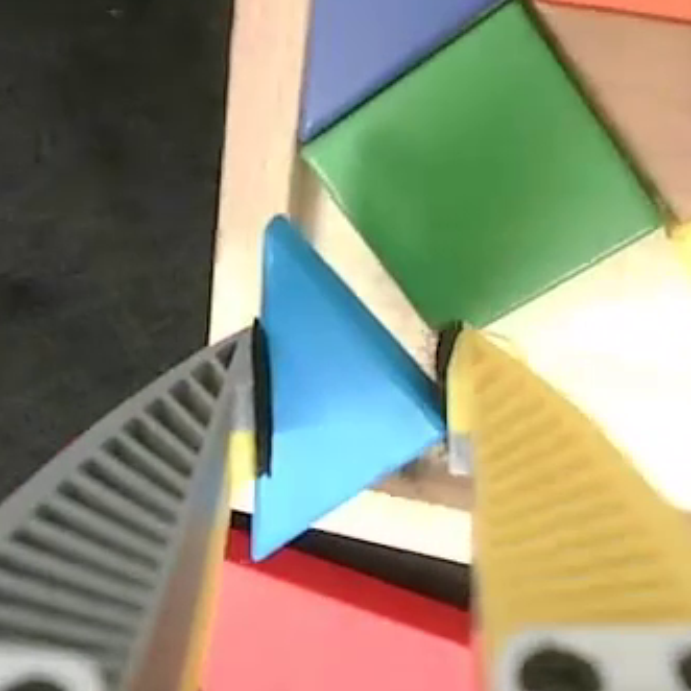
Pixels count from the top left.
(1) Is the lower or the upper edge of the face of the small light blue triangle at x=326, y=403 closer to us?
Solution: The upper edge
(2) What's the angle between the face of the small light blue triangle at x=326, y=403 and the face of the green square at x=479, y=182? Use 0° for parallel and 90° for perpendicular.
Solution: 10°
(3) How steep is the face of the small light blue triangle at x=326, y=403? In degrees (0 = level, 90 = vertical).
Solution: 12°
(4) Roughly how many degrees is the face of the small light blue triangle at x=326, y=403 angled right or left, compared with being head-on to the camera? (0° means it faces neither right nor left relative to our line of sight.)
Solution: Left by 20°
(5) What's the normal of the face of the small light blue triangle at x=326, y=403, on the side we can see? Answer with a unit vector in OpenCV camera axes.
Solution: (-0.31, 0.31, -0.90)
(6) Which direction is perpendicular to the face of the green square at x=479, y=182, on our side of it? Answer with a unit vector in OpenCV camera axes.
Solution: (-0.20, 0.45, -0.87)
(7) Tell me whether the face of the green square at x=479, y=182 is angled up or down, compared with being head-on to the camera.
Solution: Down
